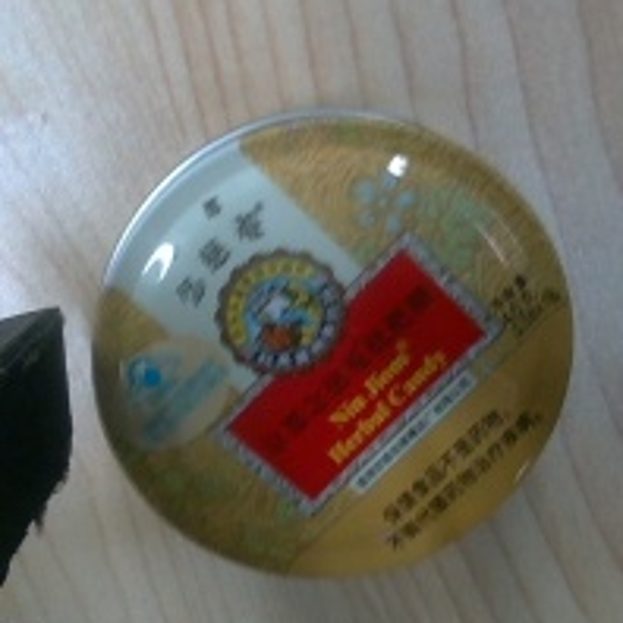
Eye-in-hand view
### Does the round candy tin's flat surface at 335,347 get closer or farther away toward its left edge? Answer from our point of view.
closer

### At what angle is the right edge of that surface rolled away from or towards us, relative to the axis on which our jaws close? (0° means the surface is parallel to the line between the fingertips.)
4° away

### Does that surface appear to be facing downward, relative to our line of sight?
yes

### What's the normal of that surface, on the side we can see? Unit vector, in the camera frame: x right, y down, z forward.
[0.12, 0.26, -0.96]

